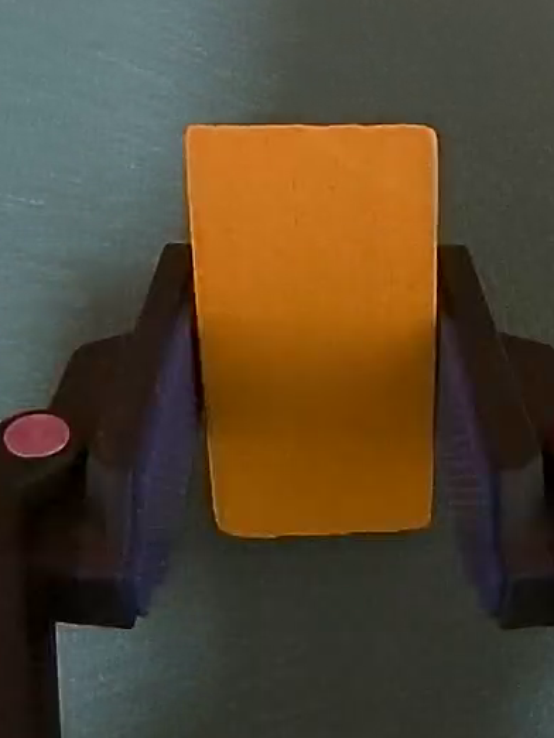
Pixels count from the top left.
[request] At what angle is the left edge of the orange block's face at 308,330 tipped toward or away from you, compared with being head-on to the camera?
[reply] 0°
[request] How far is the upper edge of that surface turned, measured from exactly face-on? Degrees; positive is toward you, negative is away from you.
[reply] 26
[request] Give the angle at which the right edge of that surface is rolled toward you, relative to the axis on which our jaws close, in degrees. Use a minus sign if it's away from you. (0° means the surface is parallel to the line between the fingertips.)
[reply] 0
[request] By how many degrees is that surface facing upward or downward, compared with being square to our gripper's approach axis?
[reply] 8° up
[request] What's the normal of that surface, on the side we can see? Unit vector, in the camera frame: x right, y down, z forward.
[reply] [-0.04, 0.48, -0.88]
